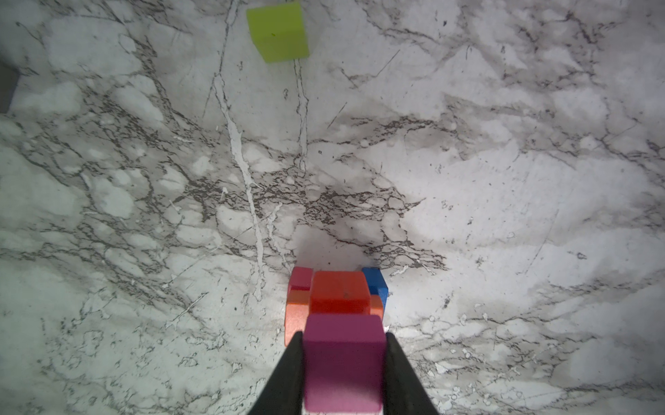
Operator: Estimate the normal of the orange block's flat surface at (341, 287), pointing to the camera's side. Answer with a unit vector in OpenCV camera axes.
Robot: x=0.00, y=-0.98, z=-0.21
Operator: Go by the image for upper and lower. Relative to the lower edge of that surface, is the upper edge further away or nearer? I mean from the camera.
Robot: further away
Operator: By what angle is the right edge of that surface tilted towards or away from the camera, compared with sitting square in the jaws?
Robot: 1° away from the camera
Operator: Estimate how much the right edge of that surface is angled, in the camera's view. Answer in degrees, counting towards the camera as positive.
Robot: -1
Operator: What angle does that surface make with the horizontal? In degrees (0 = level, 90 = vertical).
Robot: 86°
